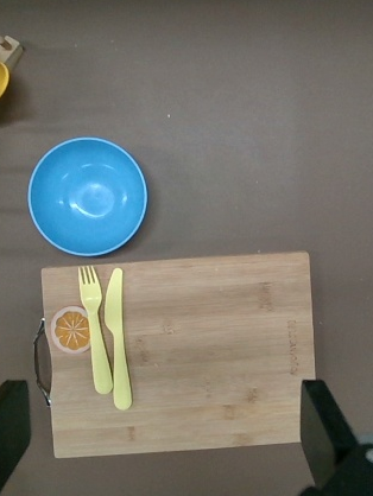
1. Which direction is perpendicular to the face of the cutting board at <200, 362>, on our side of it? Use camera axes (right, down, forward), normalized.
[-0.01, 0.06, -1.00]
